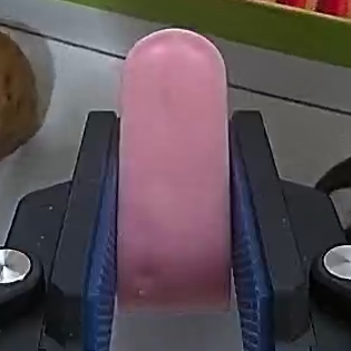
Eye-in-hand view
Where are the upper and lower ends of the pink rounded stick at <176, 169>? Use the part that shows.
<175, 28> and <176, 310>
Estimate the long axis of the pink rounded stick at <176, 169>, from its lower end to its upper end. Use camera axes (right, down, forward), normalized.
[-0.01, -1.00, 0.08]
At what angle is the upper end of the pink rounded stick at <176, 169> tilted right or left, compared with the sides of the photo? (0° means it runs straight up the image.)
0 deg
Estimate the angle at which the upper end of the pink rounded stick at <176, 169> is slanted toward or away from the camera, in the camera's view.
away from the camera by 5 deg
